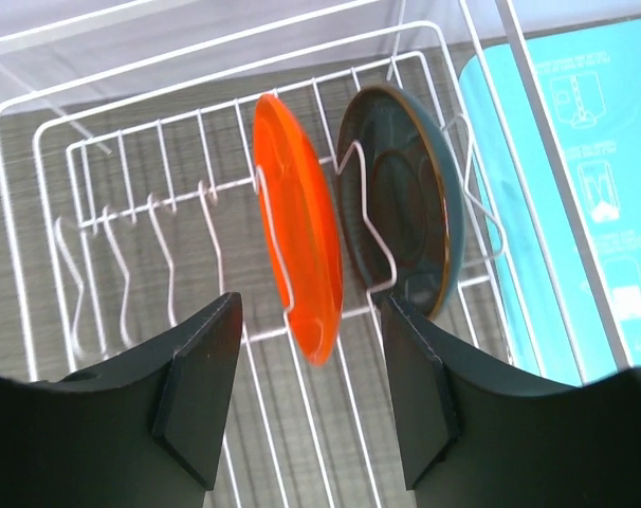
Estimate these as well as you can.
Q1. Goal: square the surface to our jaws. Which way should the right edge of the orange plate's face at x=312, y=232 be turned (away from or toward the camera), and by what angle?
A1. Turn it 71° away from the camera.

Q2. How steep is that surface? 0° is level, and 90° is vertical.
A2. 73°.

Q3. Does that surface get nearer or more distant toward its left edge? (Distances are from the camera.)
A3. More distant.

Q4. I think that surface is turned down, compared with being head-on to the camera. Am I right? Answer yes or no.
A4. Yes.

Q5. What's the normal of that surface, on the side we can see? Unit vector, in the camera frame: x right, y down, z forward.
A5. x=-0.94, y=0.20, z=-0.26

